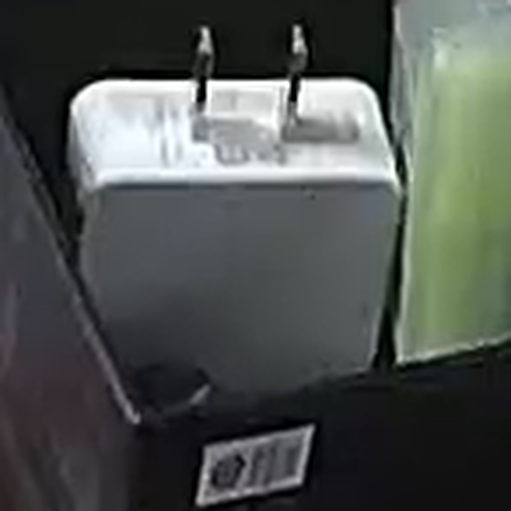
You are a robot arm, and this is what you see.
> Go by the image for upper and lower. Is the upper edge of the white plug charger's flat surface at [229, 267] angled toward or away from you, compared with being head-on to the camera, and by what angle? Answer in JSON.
{"direction": "toward", "degrees": 36}
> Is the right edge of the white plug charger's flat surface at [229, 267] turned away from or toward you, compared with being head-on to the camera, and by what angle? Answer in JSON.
{"direction": "away", "degrees": 9}
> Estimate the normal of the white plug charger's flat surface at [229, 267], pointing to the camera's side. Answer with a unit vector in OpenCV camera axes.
x=0.14, y=0.57, z=-0.81
